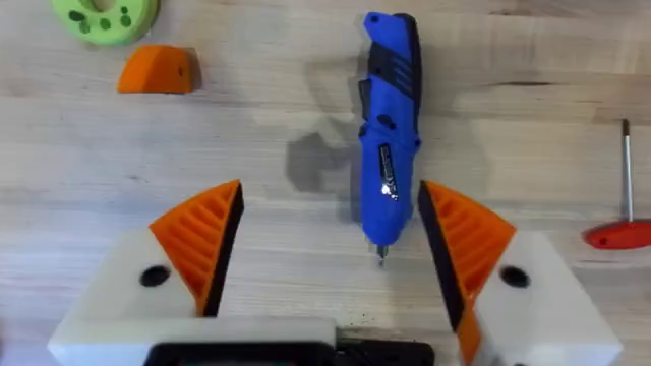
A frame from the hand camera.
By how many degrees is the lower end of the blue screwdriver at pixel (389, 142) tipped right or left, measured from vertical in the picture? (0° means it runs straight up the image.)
left by 3 degrees
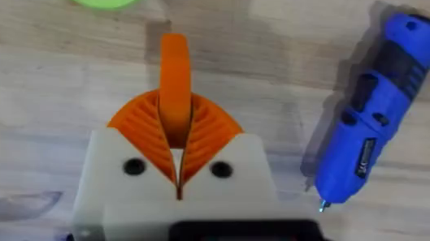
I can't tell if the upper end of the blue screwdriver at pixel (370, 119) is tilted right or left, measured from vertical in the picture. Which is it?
right
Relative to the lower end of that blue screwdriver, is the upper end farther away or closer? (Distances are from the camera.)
closer
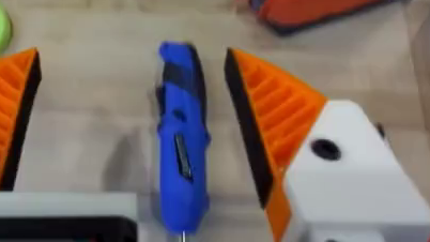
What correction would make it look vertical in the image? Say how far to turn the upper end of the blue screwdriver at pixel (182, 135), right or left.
turn it right by 2 degrees
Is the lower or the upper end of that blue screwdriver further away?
the upper end
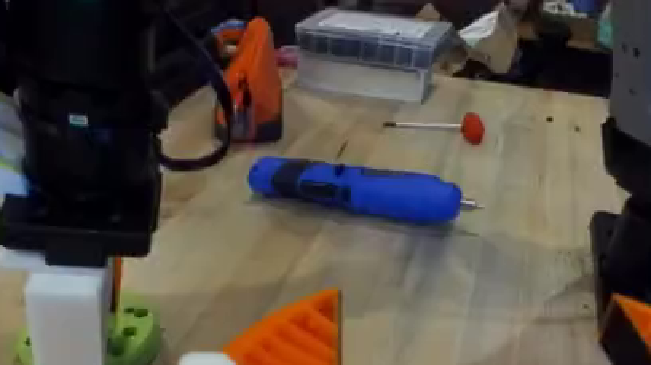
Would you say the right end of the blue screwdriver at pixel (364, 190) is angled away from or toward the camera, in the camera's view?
toward the camera
